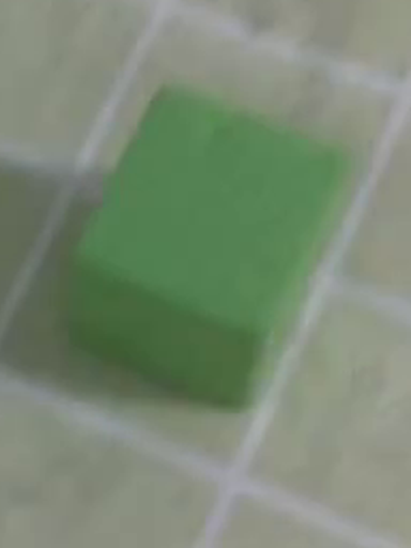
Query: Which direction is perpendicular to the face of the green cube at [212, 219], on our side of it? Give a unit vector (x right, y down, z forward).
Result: [0.09, -0.40, -0.91]
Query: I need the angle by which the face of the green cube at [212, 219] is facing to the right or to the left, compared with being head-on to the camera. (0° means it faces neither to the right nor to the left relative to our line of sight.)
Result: right by 6 degrees
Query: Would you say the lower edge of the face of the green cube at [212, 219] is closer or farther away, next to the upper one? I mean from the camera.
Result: closer
